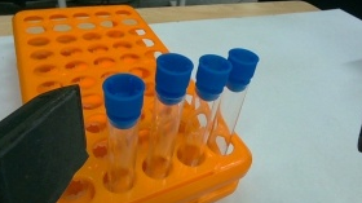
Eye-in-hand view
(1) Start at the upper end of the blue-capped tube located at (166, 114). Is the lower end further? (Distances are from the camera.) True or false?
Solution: True.
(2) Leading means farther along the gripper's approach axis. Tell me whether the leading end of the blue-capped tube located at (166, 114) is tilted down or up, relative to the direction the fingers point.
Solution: Down.
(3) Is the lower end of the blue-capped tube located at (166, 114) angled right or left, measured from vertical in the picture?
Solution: Left.
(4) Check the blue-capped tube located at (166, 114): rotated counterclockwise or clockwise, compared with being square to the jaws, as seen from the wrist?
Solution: Clockwise.
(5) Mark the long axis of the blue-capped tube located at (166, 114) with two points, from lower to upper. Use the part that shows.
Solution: (155, 178) and (176, 53)
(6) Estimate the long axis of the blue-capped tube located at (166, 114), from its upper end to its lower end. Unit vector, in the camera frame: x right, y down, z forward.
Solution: (-0.15, 0.74, 0.65)
